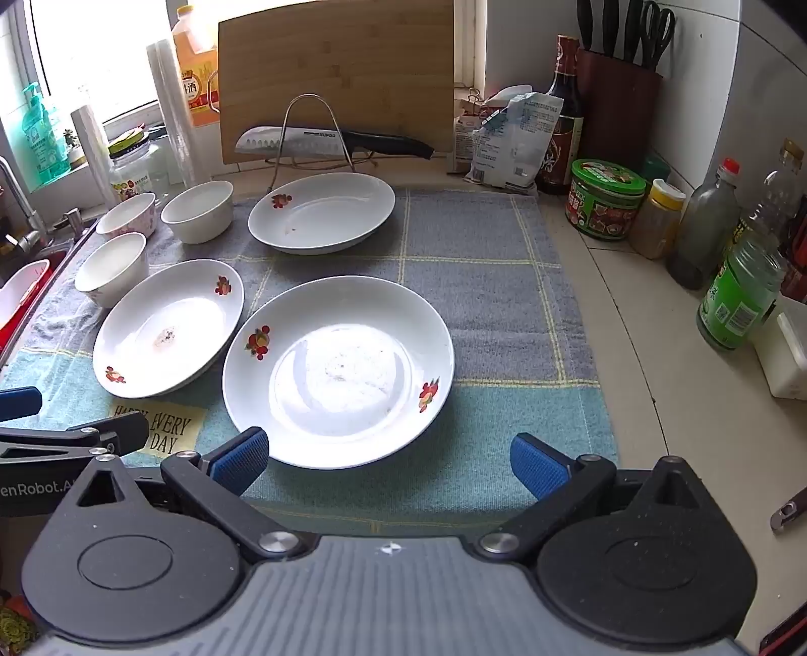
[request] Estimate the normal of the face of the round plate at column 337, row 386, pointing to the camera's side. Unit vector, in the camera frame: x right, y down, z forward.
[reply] (-0.02, -0.66, -0.76)
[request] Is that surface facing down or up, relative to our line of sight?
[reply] Up.
